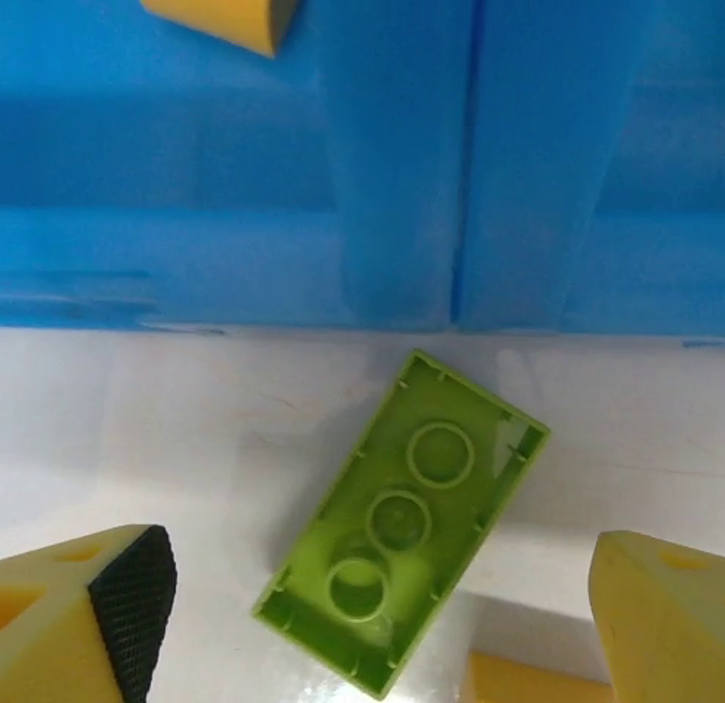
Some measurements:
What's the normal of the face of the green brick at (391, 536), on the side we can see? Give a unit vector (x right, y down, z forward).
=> (-0.06, -0.01, -1.00)
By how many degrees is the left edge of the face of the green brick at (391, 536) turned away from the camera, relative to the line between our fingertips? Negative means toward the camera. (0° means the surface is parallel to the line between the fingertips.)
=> 2
